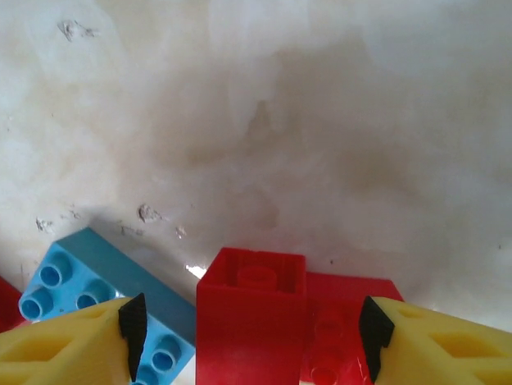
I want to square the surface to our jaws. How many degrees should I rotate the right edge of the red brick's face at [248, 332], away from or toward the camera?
Turn it away from the camera by 9 degrees
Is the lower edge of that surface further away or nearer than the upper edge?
Further away
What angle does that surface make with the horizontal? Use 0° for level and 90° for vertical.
1 degree
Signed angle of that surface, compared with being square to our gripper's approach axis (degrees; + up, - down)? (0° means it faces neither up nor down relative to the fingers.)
16
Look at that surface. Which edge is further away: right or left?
The left edge
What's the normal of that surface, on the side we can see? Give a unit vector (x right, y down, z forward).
x=-0.13, y=0.17, z=-0.98
